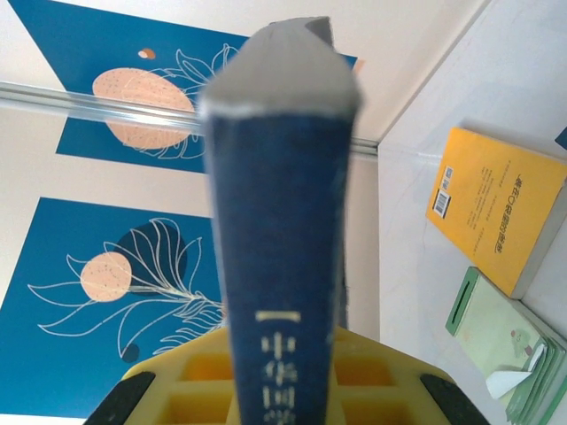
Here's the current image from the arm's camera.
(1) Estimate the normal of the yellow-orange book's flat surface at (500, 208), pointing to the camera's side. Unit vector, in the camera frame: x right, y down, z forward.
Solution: [-0.99, -0.11, -0.10]
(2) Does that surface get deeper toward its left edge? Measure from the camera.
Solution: yes
